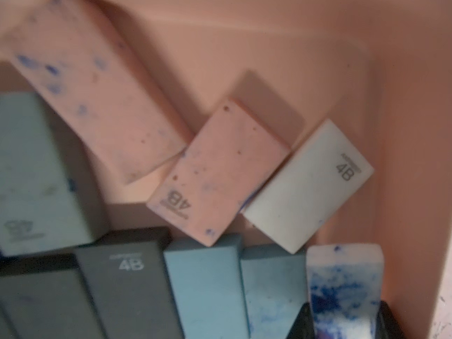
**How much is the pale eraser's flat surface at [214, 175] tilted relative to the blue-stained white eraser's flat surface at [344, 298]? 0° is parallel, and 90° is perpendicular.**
9°

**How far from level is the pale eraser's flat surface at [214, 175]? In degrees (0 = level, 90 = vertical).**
1°

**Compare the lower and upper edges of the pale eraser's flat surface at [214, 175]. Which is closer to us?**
upper

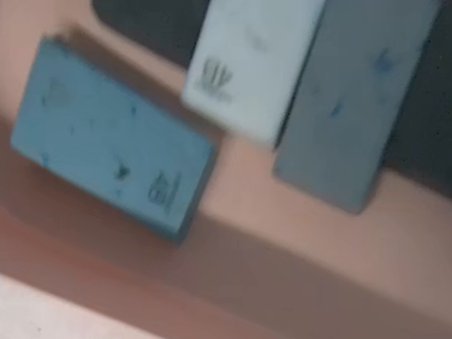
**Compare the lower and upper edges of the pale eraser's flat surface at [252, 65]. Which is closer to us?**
lower

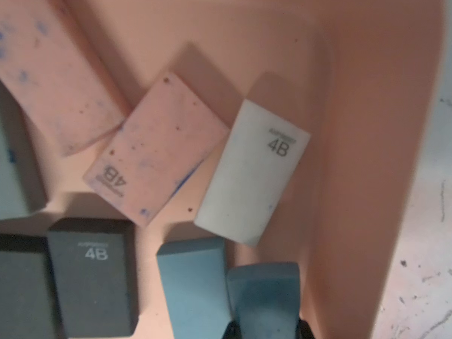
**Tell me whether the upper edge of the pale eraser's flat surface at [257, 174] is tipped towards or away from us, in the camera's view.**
towards

